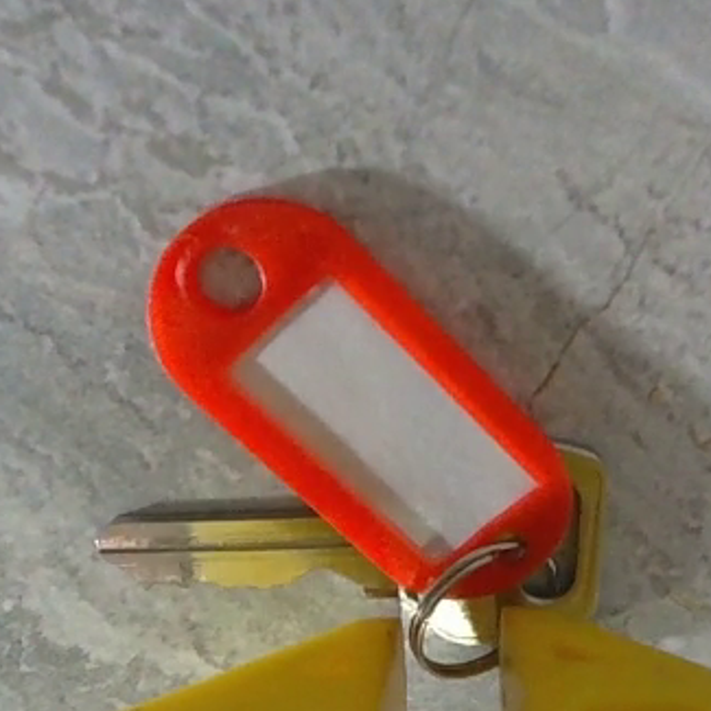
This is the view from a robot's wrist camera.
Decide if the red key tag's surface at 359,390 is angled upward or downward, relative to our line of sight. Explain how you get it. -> Normal (right, down, forward): (-0.02, 0.34, -0.94)
Result: down
